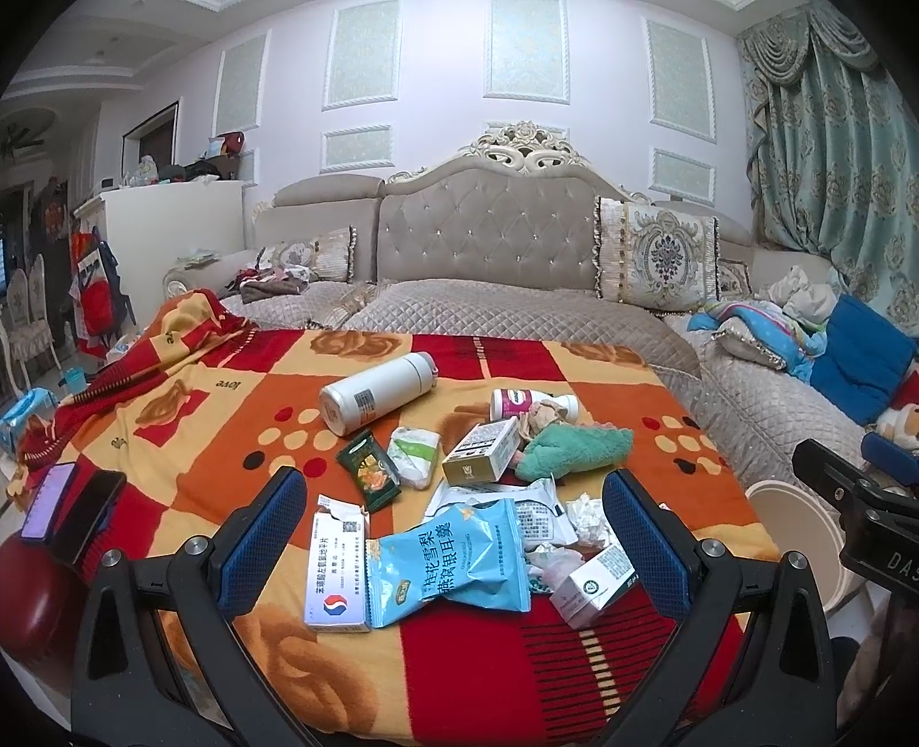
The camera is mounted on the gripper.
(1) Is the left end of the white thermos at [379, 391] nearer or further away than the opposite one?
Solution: Nearer.
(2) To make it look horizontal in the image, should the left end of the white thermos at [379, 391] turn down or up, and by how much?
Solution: Turn it 26° up.
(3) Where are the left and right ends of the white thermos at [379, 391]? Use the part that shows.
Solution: [323, 419] and [435, 364]
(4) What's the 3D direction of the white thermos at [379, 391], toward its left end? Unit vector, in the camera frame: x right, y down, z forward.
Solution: x=-0.62, y=0.34, z=-0.71
